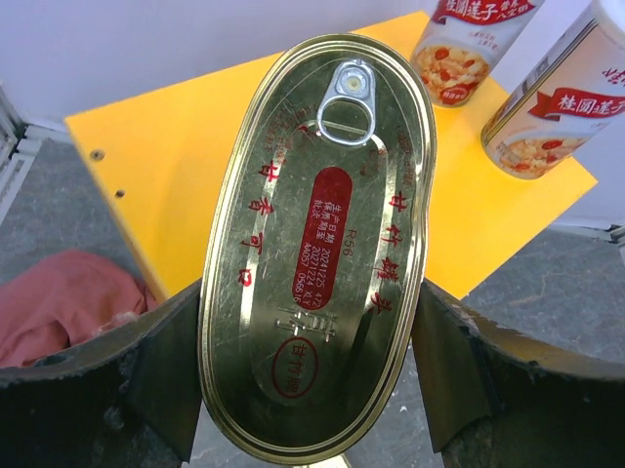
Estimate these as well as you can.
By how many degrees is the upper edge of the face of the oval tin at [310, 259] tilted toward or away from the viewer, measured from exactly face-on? Away from the viewer by 3 degrees.
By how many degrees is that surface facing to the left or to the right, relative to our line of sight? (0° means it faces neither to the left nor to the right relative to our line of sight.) To the right by 8 degrees.
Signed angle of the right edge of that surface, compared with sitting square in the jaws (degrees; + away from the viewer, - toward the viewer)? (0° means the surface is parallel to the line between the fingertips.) 10
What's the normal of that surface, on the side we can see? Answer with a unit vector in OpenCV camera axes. (0.15, -0.12, -0.98)
